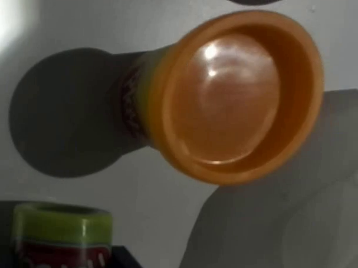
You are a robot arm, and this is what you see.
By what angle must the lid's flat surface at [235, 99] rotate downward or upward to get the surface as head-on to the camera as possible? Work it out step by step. Normal (right, down, forward): x=0.47, y=0.14, z=-0.87
Result: turn it 6° upward
